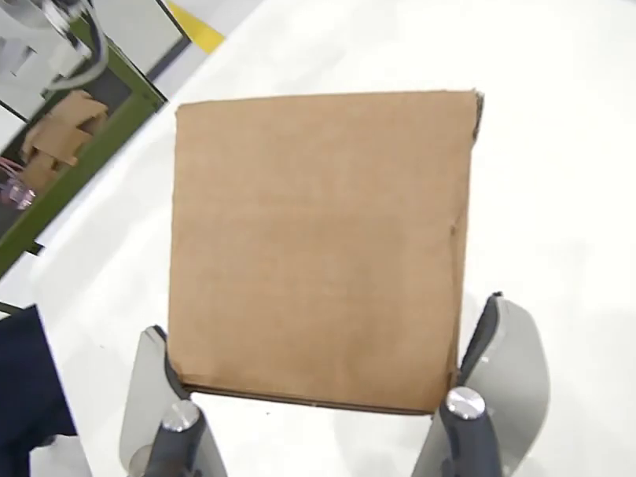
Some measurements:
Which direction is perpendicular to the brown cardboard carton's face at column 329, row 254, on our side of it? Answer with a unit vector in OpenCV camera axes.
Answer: [-0.20, -0.15, -0.97]
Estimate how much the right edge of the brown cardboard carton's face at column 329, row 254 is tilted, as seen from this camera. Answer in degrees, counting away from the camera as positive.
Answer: -10
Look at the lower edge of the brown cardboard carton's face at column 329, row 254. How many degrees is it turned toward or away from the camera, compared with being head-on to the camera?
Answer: toward the camera by 6 degrees
